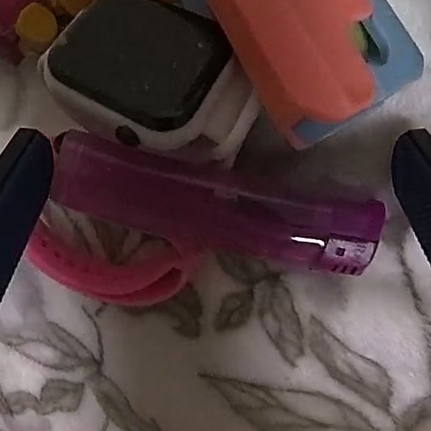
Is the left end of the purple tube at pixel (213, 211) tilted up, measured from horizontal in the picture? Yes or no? yes
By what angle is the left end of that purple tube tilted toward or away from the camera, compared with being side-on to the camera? 1 degree away from the camera
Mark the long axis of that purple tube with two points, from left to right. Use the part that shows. (49, 163) and (379, 242)
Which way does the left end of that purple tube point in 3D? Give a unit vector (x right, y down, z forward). (-0.97, -0.24, 0.01)
